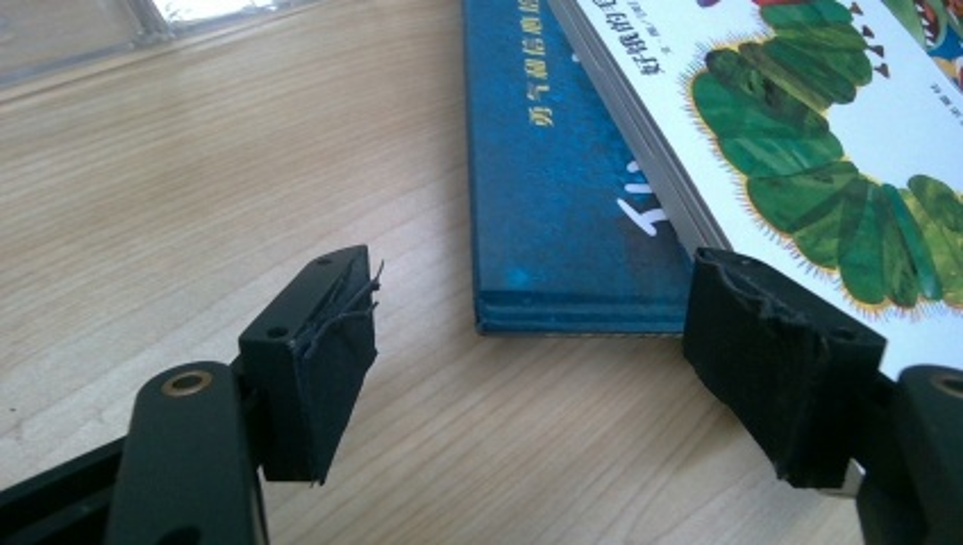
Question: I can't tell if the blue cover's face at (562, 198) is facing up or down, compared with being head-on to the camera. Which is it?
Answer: Up

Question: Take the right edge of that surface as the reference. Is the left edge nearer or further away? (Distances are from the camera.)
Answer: Nearer

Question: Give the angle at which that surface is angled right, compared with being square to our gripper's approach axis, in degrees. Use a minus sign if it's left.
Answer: 14

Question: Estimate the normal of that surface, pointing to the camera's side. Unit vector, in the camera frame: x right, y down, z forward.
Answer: x=0.20, y=-0.33, z=-0.92

